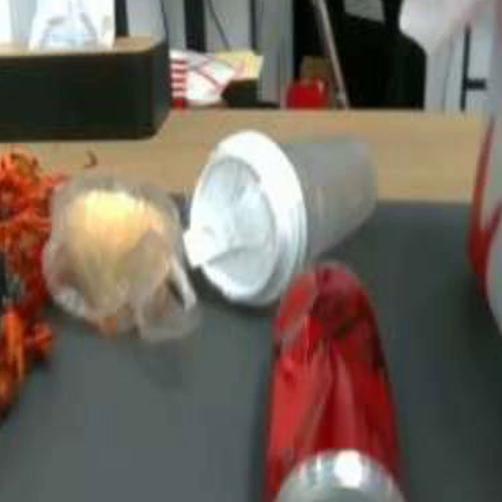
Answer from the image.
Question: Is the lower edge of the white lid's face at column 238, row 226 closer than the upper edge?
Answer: no

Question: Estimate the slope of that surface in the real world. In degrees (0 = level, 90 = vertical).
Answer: 81 degrees

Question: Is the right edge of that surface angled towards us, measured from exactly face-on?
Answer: yes

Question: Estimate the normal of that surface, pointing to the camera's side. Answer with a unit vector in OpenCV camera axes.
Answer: (-0.57, 0.19, -0.80)

